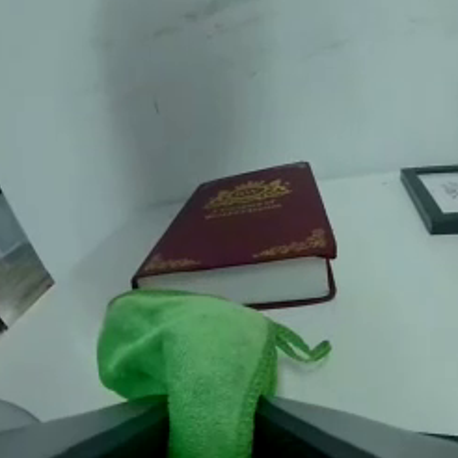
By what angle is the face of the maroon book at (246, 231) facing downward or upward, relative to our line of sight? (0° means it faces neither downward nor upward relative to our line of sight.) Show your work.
Normal (right, down, forward): x=-0.28, y=-0.86, z=-0.42
Result: upward by 63 degrees

